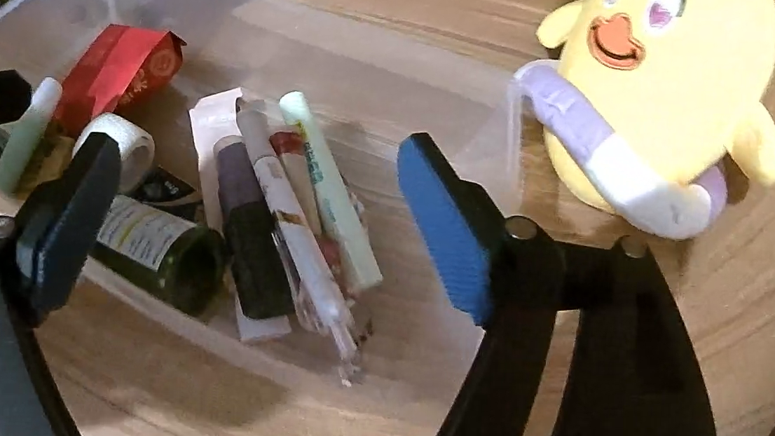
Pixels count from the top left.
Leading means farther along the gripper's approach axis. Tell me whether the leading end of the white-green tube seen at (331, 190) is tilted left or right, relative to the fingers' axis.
Left
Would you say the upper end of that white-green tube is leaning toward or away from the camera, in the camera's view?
Away
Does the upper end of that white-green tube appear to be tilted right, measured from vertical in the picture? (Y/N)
N
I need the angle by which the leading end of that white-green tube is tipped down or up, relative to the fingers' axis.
Up by 27 degrees
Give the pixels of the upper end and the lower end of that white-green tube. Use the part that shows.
(293, 91) and (368, 289)
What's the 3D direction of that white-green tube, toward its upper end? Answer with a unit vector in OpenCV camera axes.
[-0.39, -0.87, 0.29]
